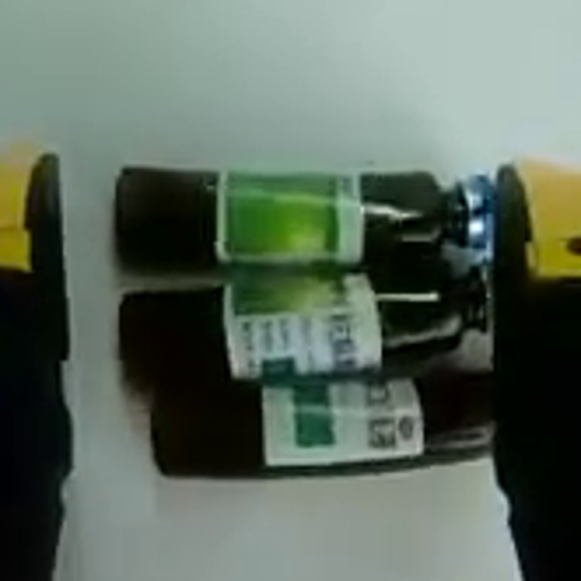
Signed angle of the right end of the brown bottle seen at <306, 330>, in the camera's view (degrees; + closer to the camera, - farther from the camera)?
-1
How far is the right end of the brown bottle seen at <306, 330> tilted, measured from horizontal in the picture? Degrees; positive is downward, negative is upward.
-4
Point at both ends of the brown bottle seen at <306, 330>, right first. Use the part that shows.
<490, 306> and <122, 334>
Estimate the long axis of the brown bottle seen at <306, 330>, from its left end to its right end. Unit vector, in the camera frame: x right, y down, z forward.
x=1.00, y=-0.08, z=-0.01
